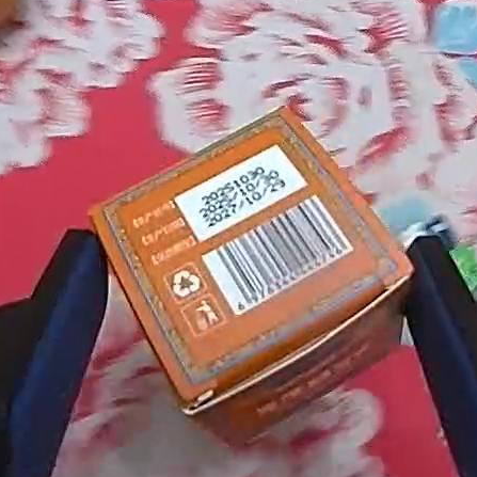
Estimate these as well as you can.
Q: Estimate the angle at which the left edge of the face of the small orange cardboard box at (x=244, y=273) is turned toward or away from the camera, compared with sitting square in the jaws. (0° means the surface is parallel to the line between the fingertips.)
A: away from the camera by 4 degrees
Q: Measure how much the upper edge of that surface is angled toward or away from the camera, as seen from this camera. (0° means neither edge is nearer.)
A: away from the camera by 23 degrees
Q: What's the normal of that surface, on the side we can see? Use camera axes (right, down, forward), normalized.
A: x=-0.09, y=-0.44, z=-0.89
